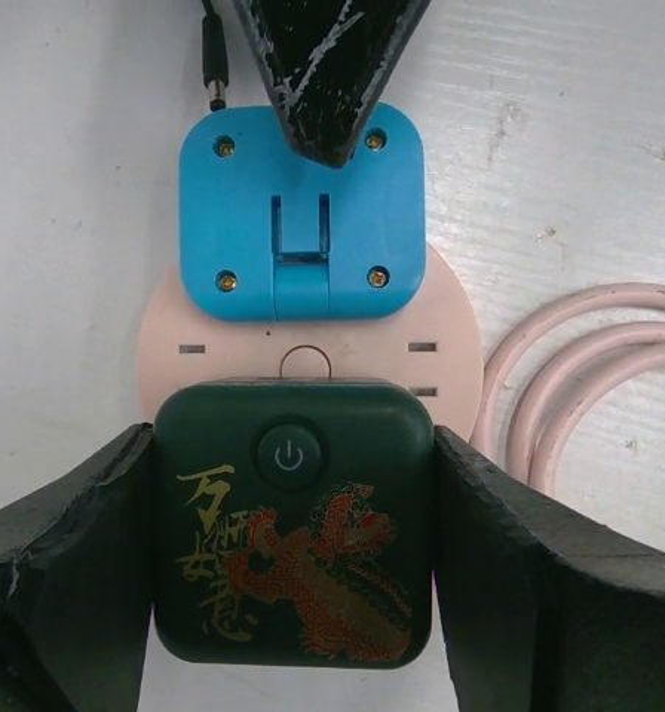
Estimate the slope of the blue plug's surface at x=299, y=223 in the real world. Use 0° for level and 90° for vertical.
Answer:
4°
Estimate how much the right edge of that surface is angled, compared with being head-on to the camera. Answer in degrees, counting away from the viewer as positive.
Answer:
-6
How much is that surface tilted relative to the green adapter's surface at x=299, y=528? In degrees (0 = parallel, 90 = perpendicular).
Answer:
2°
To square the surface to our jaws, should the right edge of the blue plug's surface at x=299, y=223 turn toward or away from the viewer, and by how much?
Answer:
turn it 5° away from the viewer
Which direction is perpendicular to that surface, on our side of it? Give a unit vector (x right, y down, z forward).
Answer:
[-0.05, -0.03, -1.00]
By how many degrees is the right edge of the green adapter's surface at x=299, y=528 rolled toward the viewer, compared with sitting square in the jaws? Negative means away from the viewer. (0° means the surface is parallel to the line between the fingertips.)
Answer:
4
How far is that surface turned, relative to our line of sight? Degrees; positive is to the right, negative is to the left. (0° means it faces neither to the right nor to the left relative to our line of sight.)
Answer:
-5
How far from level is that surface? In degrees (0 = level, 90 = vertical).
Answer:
4°
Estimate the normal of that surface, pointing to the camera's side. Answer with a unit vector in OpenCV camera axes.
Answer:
[-0.04, -0.05, -1.00]
